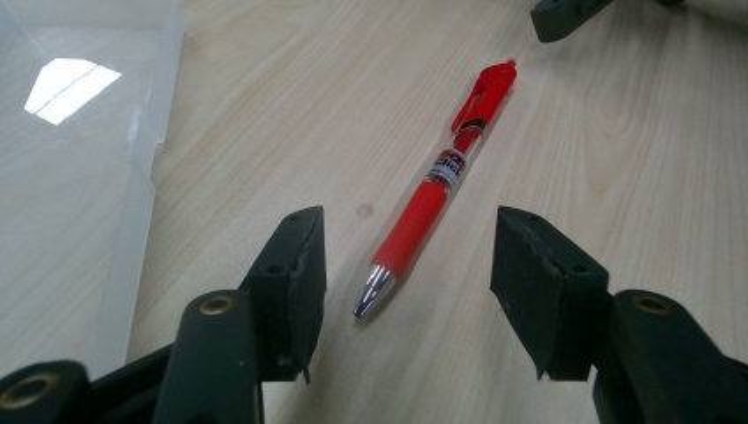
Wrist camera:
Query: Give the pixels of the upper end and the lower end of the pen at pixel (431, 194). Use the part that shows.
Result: (508, 59) and (359, 318)
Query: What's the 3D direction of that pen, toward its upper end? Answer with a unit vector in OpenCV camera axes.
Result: (0.48, -0.72, 0.50)
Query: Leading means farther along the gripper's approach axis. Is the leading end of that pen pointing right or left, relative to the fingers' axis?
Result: Right
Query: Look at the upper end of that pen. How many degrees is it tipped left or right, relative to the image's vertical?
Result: Right by 30°
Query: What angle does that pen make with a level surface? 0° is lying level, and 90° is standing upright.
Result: 1°
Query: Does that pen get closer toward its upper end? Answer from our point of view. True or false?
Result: False
